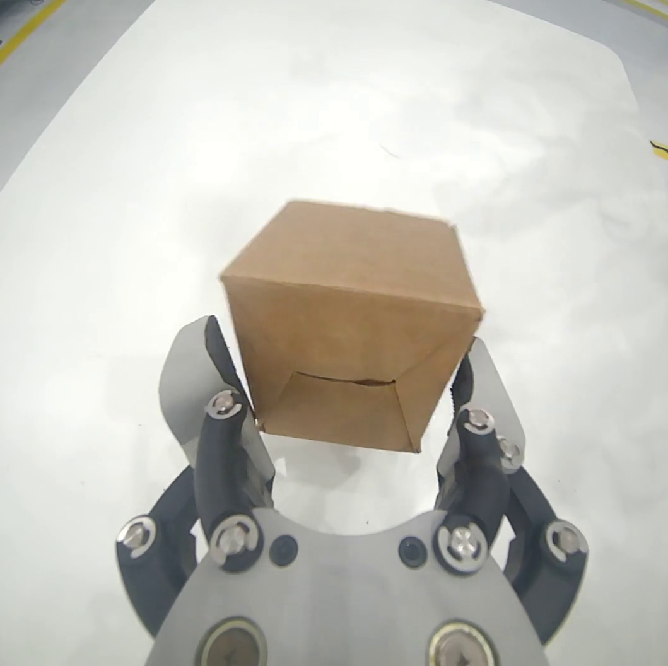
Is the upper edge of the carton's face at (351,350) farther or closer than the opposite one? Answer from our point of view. closer
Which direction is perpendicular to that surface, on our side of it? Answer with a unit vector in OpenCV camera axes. [-0.11, 0.64, -0.76]
